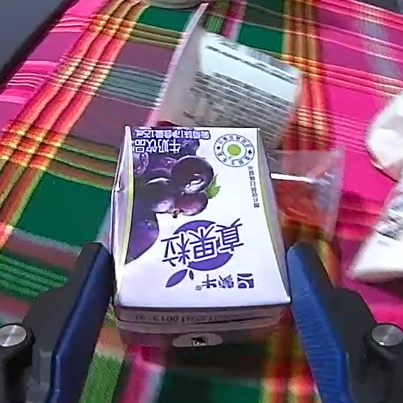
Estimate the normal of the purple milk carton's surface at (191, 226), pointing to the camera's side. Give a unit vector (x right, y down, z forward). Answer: [0.05, -0.61, -0.79]
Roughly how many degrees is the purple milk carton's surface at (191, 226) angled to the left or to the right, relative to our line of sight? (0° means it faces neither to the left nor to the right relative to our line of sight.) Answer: Right by 2 degrees.
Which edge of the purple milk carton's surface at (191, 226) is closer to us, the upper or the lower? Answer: Lower.
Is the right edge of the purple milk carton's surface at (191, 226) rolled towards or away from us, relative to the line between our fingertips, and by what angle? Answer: Away by 2 degrees.
